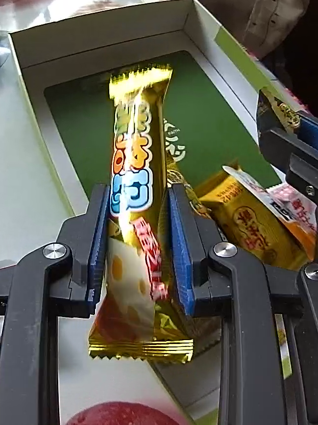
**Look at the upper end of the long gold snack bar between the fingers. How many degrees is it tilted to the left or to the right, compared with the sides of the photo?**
0°

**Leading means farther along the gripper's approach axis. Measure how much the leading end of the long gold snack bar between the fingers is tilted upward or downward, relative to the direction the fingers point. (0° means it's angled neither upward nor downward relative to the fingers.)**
39° up

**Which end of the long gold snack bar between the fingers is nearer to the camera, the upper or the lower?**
lower

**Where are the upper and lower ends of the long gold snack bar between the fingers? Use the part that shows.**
(137, 67) and (138, 364)

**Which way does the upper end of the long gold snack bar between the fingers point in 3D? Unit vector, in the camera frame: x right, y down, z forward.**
[-0.03, -0.95, 0.30]

